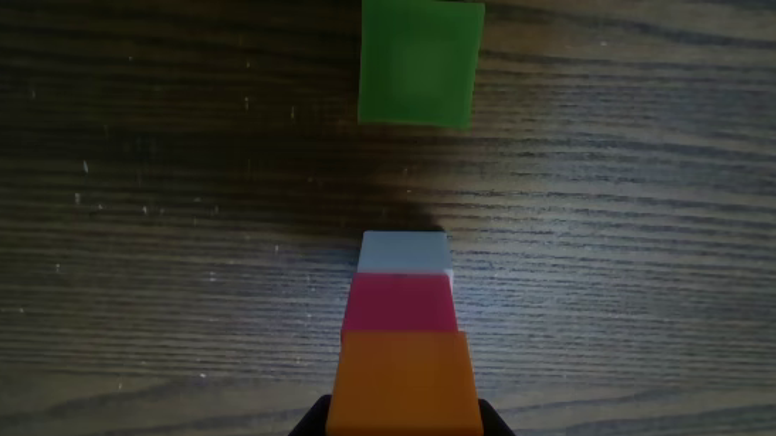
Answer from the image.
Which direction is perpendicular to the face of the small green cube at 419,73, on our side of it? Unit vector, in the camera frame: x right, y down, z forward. x=-0.01, y=0.37, z=-0.93
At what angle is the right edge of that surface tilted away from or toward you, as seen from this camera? away from me by 3°
